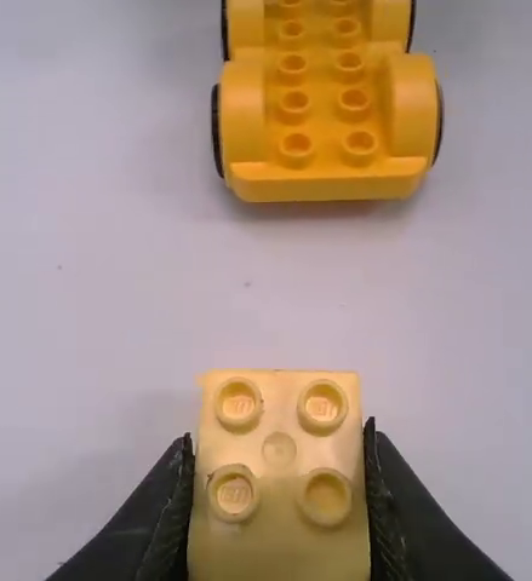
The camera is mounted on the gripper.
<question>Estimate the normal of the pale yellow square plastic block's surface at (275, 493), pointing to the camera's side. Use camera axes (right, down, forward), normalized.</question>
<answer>(-0.01, -0.44, -0.90)</answer>
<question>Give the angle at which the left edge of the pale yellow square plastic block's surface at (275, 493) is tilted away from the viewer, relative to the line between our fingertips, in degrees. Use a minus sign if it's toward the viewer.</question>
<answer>1</answer>
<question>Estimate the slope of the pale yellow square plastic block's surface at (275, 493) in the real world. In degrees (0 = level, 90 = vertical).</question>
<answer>3 degrees</answer>
